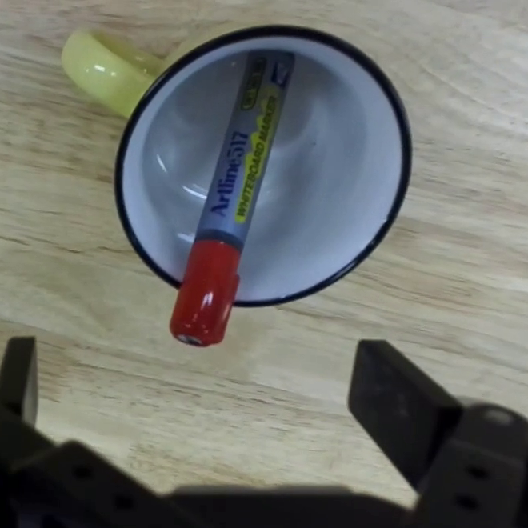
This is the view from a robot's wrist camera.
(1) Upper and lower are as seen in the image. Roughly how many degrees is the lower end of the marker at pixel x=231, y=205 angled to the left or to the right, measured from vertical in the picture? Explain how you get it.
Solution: Ends: lower x=192, y=344; upper x=273, y=50
Result: To the left by 16 degrees
